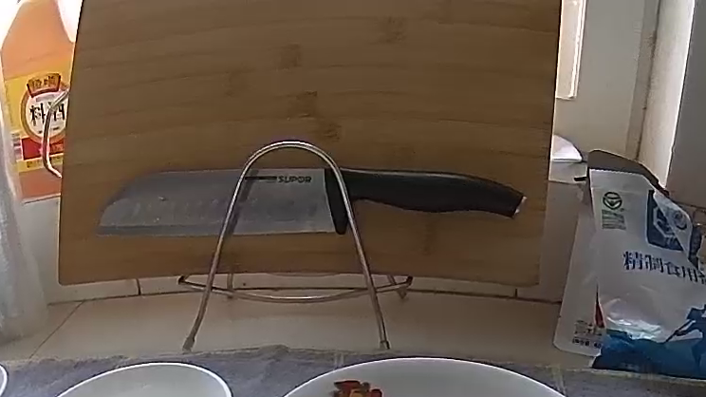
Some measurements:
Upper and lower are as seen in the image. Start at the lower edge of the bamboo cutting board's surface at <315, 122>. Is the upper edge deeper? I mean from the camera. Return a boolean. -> True
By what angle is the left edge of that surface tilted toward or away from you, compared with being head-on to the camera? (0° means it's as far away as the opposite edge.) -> 11 deg away from me.
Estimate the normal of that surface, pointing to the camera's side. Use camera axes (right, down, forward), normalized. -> [-0.14, -0.12, -0.98]
